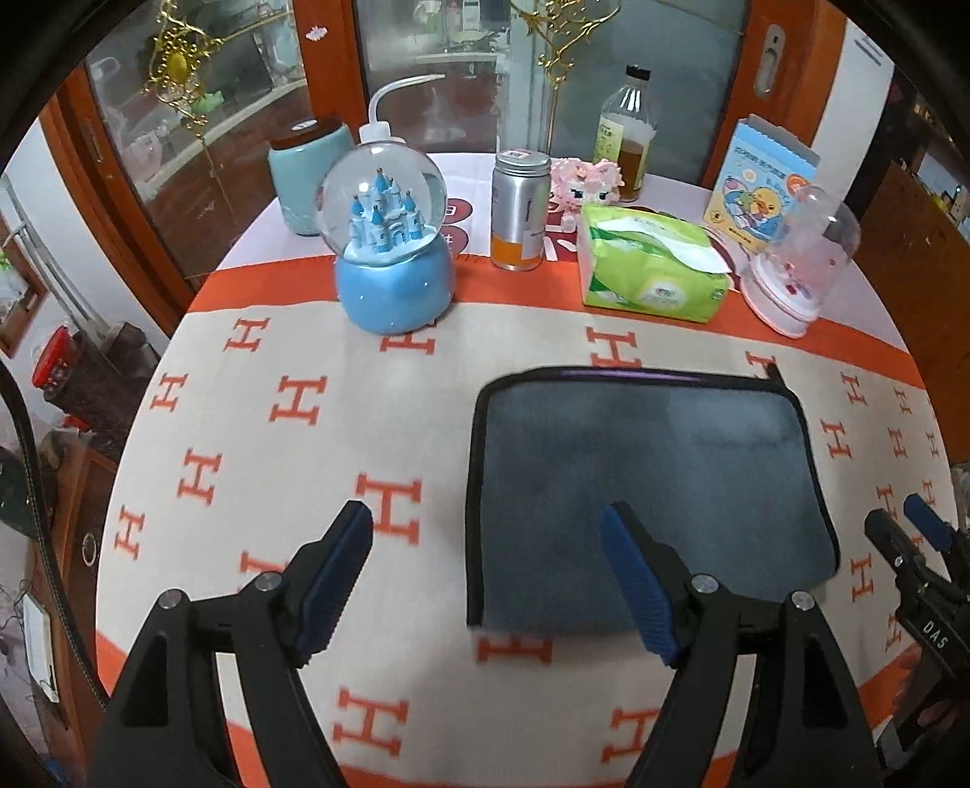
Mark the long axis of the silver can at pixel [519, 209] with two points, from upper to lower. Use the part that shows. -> [521, 148] and [516, 271]
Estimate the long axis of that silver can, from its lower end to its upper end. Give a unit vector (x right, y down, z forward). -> x=-0.01, y=-0.64, z=-0.77
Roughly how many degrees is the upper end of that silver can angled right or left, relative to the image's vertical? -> Right by 2 degrees.
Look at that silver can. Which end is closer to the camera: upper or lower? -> Upper.
